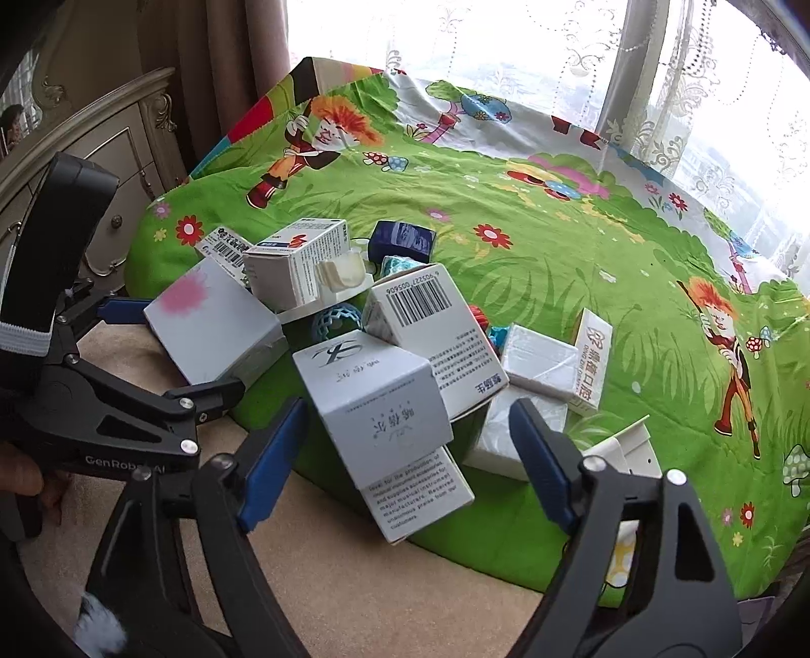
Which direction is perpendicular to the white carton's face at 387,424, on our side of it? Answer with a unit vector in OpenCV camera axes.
x=0.43, y=0.06, z=-0.90
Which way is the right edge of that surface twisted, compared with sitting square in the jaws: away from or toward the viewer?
away from the viewer
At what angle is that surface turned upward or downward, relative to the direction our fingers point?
upward by 13°
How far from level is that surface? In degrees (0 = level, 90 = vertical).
44°
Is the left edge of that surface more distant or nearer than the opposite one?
nearer
